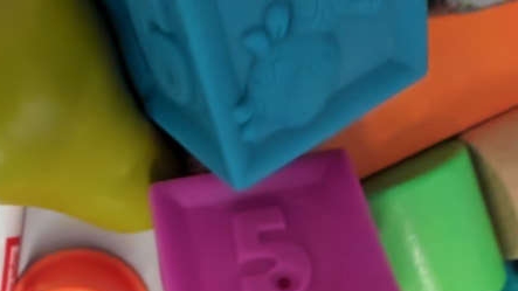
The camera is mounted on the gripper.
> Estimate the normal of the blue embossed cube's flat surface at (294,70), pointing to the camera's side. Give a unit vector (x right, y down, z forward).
x=0.54, y=0.23, z=-0.81
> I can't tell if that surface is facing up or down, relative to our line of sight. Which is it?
down
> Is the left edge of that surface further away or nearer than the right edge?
nearer
